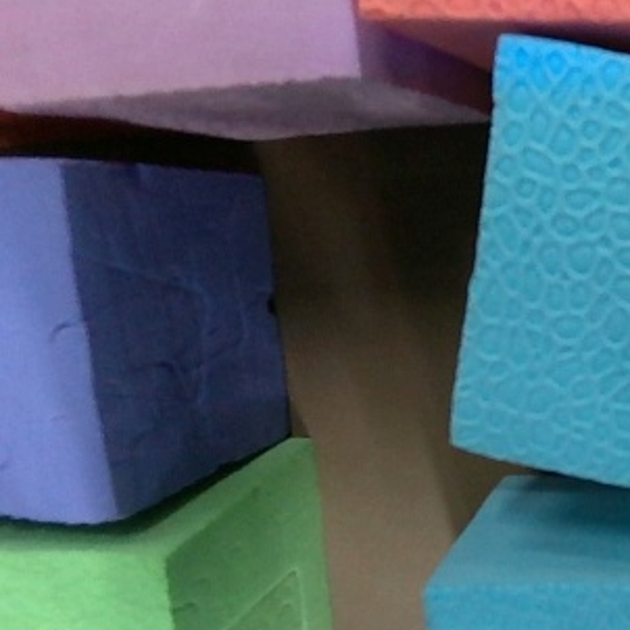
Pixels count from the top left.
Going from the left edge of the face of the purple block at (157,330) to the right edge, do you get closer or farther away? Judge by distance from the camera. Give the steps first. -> Normal (right, down, forward): x=0.88, y=0.00, z=-0.47
Result: farther away
